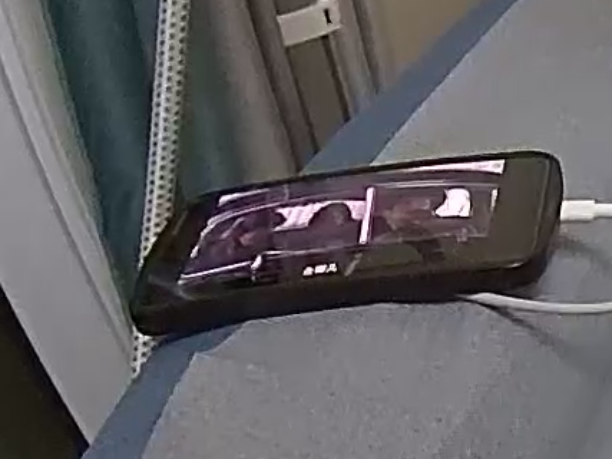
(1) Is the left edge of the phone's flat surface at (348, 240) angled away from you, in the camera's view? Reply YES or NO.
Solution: YES
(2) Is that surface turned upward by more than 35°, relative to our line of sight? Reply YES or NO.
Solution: YES
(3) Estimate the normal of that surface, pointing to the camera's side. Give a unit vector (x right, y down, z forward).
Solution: [-0.24, -0.82, -0.53]
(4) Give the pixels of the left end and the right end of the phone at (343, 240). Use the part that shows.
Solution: (127, 282) and (563, 215)
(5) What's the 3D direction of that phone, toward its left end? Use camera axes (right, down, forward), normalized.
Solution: [-0.96, 0.10, 0.27]
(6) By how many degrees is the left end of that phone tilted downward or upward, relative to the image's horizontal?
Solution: downward by 9°
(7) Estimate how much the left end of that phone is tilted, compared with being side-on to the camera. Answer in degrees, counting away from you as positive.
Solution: 15
